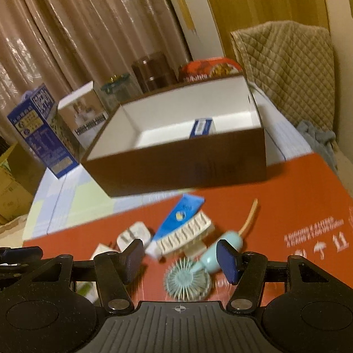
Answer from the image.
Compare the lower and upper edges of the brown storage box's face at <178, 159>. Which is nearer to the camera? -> Upper.
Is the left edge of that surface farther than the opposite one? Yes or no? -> Yes.
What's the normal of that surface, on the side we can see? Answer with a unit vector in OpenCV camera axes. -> [-0.13, 0.75, -0.65]
